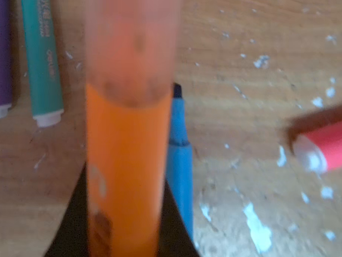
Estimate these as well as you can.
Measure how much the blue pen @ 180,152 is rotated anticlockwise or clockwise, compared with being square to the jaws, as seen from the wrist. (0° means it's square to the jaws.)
anticlockwise by 1 deg

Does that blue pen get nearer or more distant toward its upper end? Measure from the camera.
nearer

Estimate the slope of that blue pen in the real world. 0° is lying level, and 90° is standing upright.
5 deg

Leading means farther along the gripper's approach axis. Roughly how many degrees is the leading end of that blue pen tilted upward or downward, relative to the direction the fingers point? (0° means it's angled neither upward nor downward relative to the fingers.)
upward by 48 deg

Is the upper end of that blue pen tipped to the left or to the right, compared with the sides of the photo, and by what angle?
to the left by 4 deg

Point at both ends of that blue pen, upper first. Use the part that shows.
175,82 and 186,239

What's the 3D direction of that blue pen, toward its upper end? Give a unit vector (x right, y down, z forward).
x=-0.03, y=-0.99, z=-0.10

